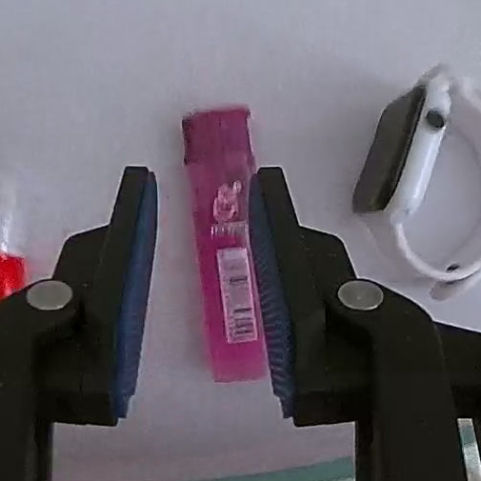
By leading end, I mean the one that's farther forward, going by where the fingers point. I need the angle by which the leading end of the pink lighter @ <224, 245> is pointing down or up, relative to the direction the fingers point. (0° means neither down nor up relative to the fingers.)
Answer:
up by 52 degrees
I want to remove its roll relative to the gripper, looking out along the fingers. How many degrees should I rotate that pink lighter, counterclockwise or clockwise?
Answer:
turn it clockwise by 6 degrees
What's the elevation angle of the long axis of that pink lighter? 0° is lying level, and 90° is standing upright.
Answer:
1 degree
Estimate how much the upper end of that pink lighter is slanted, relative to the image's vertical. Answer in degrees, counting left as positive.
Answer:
6
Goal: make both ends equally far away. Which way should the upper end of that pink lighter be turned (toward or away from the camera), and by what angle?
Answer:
turn it toward the camera by 2 degrees
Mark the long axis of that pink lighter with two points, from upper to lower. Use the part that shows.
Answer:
<211, 109> and <237, 381>
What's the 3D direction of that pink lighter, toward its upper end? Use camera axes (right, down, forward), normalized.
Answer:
[-0.10, -0.99, 0.04]
